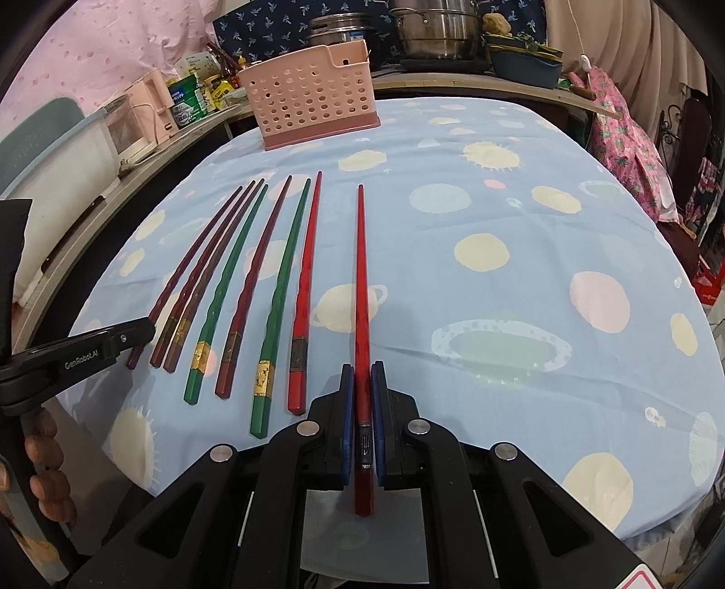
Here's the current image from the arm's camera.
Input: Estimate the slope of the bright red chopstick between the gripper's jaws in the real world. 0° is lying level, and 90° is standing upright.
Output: 5°
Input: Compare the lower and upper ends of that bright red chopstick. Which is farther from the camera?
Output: upper
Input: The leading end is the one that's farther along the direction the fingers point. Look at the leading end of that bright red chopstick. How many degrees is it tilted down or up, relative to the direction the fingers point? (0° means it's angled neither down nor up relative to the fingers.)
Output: up by 32°
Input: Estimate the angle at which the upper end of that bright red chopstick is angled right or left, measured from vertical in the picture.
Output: left by 1°
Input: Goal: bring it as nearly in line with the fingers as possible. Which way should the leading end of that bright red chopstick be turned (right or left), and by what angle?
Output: turn it right by 1°
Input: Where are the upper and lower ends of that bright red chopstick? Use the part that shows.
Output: (360, 185) and (364, 516)
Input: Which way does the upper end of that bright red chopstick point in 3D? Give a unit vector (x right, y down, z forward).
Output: (-0.01, -0.71, 0.71)
